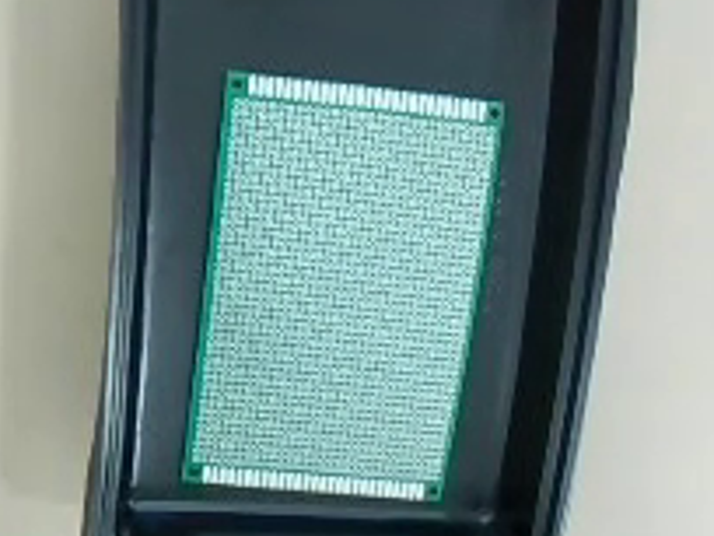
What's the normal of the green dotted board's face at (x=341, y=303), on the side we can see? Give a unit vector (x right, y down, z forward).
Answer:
(0.22, 0.22, -0.95)
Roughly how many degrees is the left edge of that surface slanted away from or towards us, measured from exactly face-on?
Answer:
12° towards us
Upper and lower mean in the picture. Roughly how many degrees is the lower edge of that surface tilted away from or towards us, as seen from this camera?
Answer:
15° away from us
